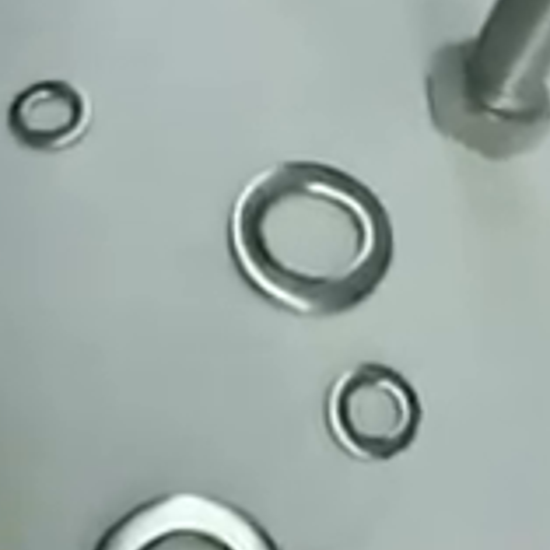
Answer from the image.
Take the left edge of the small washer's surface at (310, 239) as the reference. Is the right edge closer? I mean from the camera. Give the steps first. Normal (right, down, forward): (0.18, -0.44, -0.88)
Result: No.
